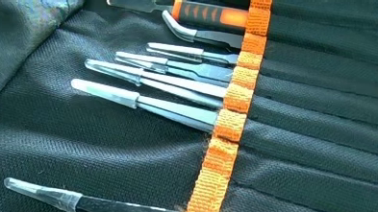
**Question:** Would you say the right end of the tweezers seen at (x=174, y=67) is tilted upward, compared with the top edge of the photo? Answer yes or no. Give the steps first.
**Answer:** Ends: right (x=231, y=78); left (x=115, y=56)
Result: No.

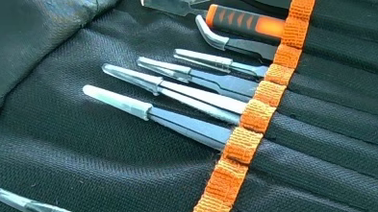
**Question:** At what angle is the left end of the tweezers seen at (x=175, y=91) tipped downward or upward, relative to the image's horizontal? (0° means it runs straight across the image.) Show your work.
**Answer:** Ends: left (x=102, y=67); right (x=243, y=114)
Result: 18 deg up.

